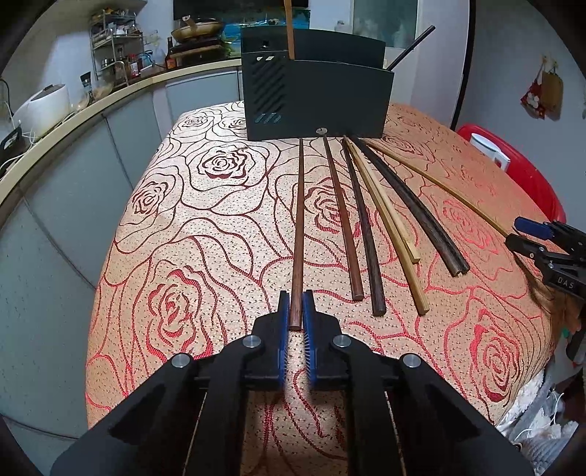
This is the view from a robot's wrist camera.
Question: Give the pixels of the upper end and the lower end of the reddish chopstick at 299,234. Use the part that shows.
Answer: 302,138 and 295,330

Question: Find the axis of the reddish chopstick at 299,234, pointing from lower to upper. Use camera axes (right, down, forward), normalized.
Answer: (0.04, -0.73, 0.68)

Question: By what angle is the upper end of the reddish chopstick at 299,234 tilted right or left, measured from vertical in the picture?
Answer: right by 2°

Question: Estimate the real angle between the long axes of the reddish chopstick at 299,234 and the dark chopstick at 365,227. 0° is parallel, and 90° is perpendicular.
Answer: 2°

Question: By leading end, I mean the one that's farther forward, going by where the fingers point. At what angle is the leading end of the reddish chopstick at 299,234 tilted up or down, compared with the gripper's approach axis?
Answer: up by 33°

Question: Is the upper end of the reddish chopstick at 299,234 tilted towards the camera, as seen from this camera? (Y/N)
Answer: N

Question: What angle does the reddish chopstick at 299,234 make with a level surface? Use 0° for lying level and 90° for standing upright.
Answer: 1°

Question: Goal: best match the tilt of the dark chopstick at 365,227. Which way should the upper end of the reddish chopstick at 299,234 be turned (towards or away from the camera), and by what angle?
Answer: turn it towards the camera by 1°

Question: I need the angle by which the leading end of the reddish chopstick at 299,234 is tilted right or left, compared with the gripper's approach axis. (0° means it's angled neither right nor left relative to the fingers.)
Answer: right by 3°

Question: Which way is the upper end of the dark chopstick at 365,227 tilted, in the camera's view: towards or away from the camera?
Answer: away

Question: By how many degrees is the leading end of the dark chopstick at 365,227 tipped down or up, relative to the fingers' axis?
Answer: up by 33°

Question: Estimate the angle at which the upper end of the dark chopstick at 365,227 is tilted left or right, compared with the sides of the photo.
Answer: left by 12°

